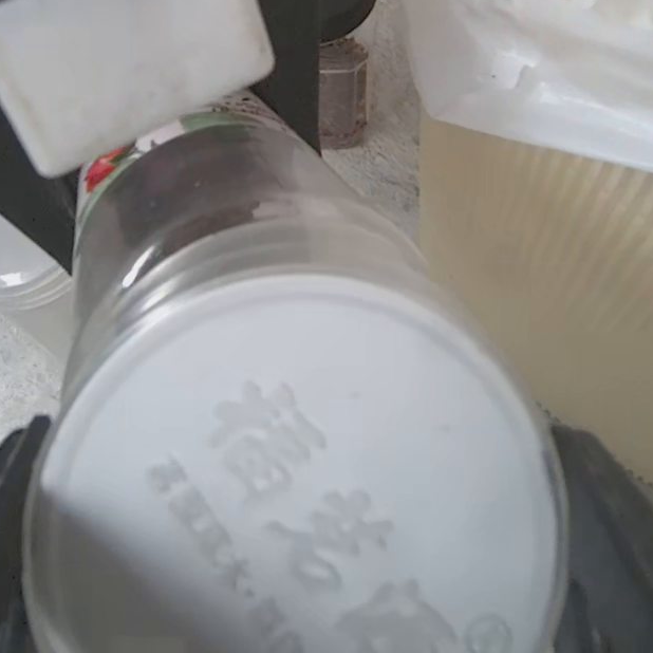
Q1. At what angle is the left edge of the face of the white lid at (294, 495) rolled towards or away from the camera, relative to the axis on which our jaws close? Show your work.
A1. Normal (right, down, forward): [0.11, 0.30, -0.95]
Line between the fingertips: [1.00, 0.00, 0.04]
Result: towards by 5 deg

